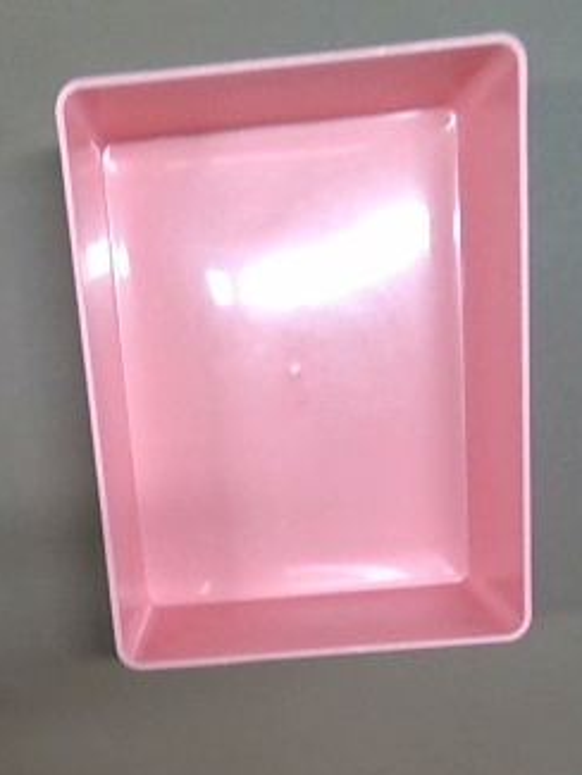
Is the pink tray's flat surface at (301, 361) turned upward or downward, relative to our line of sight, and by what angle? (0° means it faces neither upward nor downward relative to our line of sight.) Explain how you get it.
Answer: Normal (right, down, forward): (0.06, 0.05, -1.00)
Result: 2° down
